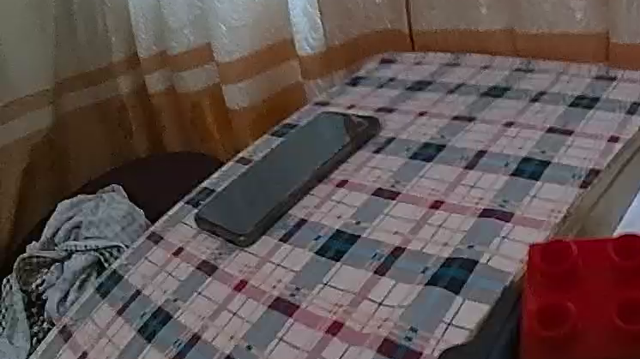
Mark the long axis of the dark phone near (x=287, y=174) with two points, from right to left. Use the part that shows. (x=371, y=109) and (x=209, y=244)
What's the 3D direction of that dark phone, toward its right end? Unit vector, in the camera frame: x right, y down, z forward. (0.67, -0.53, 0.51)
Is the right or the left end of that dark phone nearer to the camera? the left end
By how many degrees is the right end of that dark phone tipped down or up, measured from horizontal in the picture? 40 degrees up
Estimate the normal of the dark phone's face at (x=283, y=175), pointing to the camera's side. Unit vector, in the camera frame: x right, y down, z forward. (-0.31, -0.83, -0.47)
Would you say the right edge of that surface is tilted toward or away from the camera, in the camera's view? toward the camera
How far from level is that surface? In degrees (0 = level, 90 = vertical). 2 degrees
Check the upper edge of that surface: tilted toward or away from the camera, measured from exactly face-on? away from the camera
